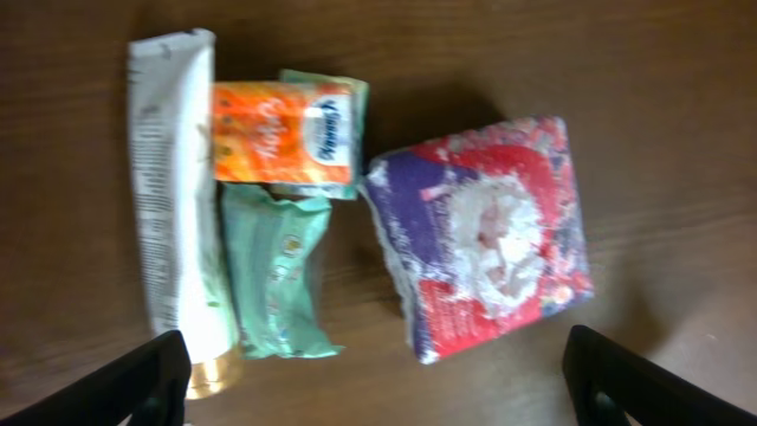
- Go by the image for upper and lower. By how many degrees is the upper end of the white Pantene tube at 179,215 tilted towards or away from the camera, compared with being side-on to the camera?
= towards the camera by 7 deg
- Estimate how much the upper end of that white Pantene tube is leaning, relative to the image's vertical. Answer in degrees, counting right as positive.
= -8
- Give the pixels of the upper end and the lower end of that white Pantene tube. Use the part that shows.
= 153,25 and 205,395
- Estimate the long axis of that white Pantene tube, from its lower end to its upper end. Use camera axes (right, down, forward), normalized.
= x=-0.06, y=-0.99, z=-0.15
